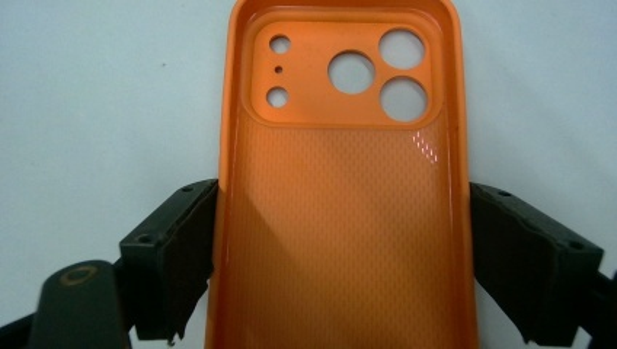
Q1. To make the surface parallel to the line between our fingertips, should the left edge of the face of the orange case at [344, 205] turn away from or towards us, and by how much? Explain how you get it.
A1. Normal (right, down, forward): [-0.02, -0.21, -0.98]
Line between the fingertips: [1.00, 0.01, 0.01]
Result: turn it towards us by 1°

